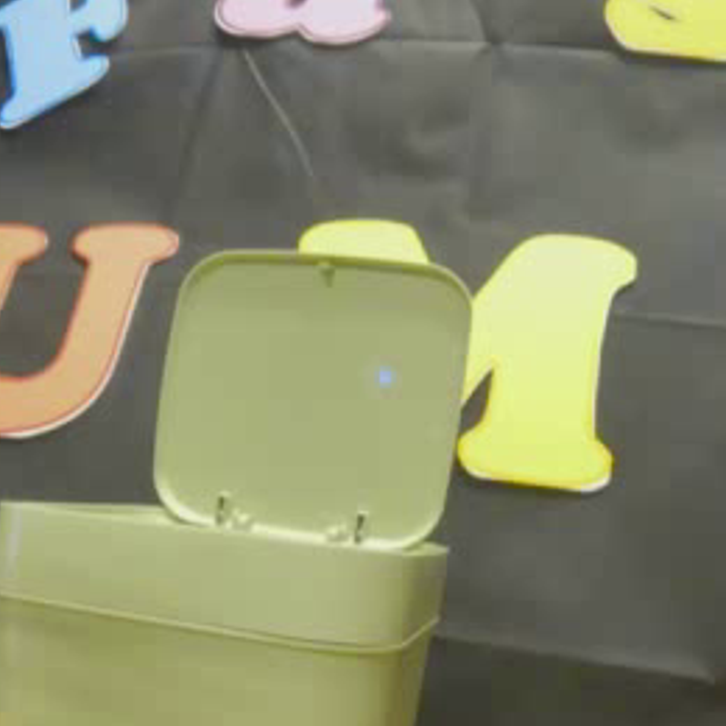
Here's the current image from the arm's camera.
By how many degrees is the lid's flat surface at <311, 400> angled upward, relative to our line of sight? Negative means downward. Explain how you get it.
Normal (right, down, forward): (-0.19, -0.16, -0.97)
Result: 6

